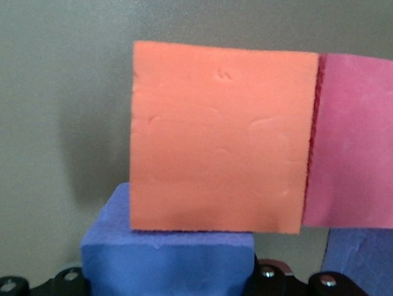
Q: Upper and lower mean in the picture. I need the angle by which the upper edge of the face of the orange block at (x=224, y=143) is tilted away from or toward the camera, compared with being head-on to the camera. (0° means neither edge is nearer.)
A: 14 degrees toward the camera
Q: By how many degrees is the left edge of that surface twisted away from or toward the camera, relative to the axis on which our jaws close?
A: 3 degrees toward the camera
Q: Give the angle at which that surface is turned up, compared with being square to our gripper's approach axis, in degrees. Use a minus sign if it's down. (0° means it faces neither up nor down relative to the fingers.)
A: -3
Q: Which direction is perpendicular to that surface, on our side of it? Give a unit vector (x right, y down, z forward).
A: (0.05, 0.25, -0.97)
